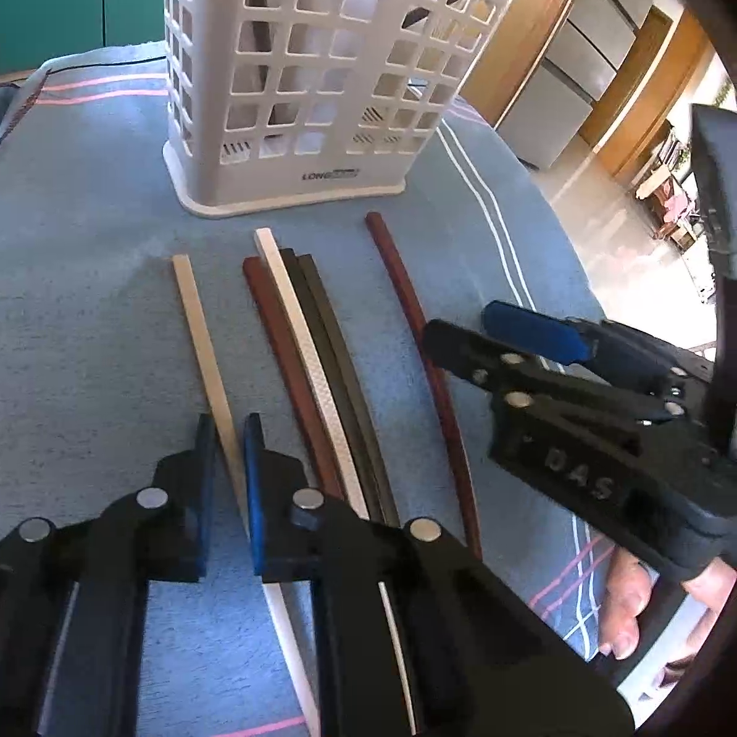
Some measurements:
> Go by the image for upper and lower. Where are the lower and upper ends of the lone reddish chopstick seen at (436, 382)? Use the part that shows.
(475, 559) and (369, 212)
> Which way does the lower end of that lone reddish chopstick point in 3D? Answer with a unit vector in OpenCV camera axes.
x=0.28, y=0.93, z=-0.24
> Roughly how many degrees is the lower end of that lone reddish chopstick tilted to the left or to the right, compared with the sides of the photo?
17 degrees right
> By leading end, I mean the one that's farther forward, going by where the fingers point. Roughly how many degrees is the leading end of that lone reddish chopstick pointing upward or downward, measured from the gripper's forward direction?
50 degrees up
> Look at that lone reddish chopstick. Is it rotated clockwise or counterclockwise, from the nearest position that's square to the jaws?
CCW
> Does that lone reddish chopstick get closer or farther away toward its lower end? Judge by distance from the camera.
closer
